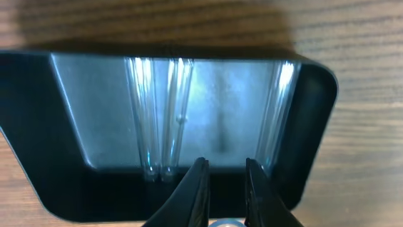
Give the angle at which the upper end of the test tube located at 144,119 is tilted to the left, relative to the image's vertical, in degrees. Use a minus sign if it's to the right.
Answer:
7
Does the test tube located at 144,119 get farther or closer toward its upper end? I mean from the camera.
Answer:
closer
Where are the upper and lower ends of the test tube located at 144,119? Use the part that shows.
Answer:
137,57 and 153,181
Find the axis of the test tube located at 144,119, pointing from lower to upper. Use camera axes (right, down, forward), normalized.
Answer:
(0.01, -0.85, -0.53)
